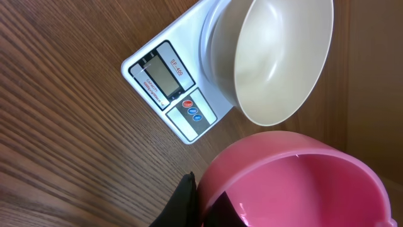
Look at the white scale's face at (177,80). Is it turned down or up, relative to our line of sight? down
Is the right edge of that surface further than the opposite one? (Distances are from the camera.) yes
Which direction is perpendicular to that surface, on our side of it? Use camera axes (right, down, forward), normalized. (0.49, 0.42, -0.77)
